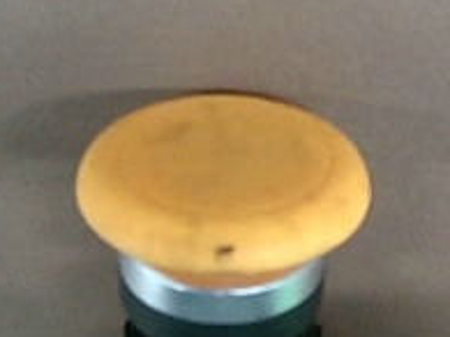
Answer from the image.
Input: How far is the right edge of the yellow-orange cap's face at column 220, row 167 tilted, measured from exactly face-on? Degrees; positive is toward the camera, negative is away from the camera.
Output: 4
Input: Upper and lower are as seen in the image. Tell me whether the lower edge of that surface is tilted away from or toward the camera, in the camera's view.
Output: Toward the camera
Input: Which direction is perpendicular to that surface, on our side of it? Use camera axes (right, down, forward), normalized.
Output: x=-0.03, y=-0.82, z=-0.58
